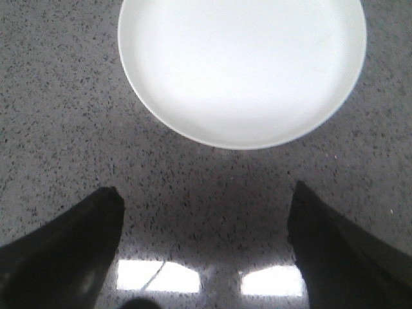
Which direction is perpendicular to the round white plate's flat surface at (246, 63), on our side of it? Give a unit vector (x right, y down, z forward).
x=-0.05, y=-0.20, z=-0.98
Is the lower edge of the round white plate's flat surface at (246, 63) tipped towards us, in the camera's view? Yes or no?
yes
